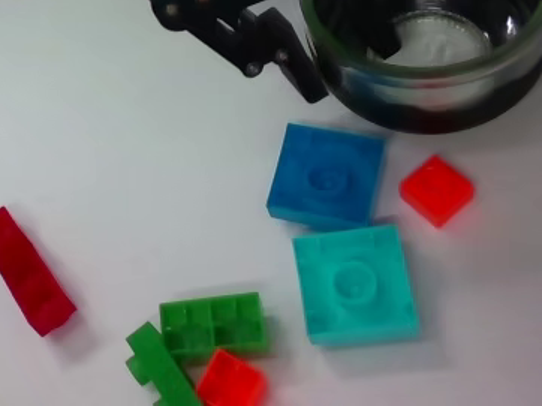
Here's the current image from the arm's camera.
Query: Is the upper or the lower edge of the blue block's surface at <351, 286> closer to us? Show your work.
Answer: Normal (right, down, forward): [-0.18, -0.41, -0.90]
Result: The lower edge.
